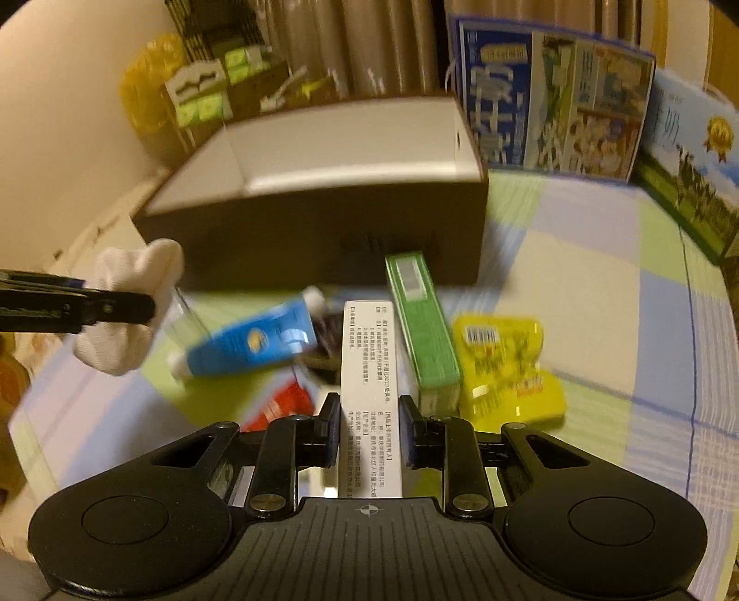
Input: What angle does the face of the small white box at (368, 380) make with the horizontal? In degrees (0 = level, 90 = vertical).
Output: 4°
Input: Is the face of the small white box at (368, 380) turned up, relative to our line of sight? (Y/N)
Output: Y
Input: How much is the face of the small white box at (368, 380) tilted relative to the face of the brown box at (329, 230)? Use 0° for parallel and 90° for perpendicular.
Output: 86°
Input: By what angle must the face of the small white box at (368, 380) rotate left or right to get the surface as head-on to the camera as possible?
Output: Turn it 4° right
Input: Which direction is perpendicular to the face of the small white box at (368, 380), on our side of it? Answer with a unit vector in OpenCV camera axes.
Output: [-0.06, -0.68, -0.73]
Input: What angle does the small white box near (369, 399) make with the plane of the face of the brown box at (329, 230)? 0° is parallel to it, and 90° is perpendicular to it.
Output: 83°
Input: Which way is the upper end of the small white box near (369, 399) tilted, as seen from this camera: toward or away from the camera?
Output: Away
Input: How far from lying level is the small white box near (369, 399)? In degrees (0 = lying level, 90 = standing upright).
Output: 1°
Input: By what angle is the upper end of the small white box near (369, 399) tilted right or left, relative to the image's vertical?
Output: 1° left
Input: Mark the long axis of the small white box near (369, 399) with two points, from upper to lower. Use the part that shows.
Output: (367, 301) and (371, 498)
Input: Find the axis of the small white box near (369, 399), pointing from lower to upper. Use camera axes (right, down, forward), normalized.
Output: [-0.02, -0.74, 0.67]
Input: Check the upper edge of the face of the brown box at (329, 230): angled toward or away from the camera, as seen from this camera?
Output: Toward
